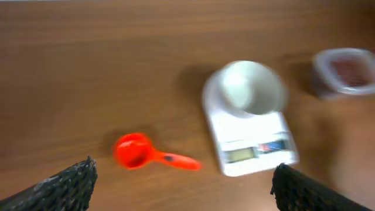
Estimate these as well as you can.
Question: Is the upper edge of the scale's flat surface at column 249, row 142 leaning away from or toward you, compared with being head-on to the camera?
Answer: Away

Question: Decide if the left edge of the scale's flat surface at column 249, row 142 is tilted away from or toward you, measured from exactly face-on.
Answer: Toward

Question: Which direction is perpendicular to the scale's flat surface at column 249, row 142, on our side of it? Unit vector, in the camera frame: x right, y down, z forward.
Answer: x=0.20, y=-0.35, z=-0.91

